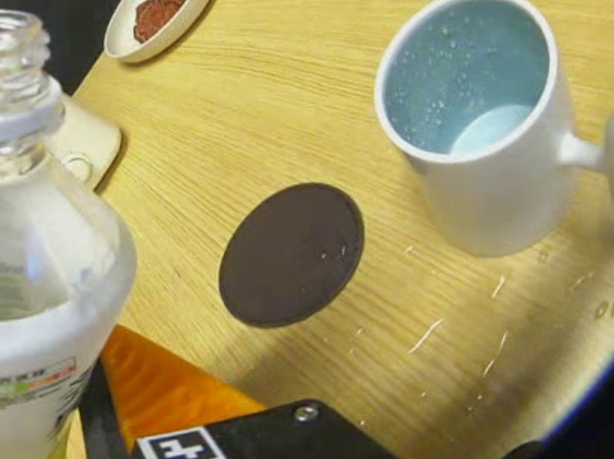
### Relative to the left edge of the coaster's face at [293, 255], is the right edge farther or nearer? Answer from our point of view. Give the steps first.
Normal (right, down, forward): x=-0.42, y=-0.36, z=-0.83
Result: Nearer.

